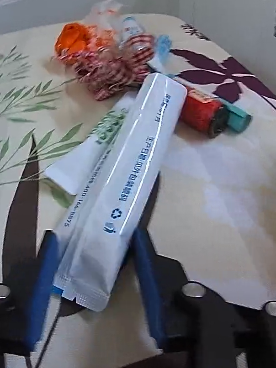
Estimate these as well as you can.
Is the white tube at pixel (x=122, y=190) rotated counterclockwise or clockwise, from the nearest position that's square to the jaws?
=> CW
